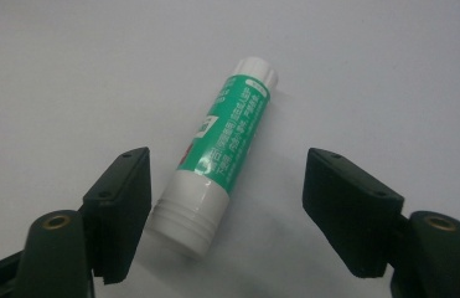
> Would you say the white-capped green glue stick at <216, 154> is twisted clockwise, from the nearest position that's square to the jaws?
Yes
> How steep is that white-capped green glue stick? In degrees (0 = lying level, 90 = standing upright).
2°
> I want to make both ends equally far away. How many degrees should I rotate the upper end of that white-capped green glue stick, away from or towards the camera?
Turn it towards the camera by 31°
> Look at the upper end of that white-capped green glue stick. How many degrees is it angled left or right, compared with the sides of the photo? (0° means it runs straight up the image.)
Right by 26°
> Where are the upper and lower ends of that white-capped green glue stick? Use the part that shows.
<263, 60> and <170, 247>
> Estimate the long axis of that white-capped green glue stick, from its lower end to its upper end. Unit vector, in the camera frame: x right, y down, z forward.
x=0.37, y=-0.79, z=0.48
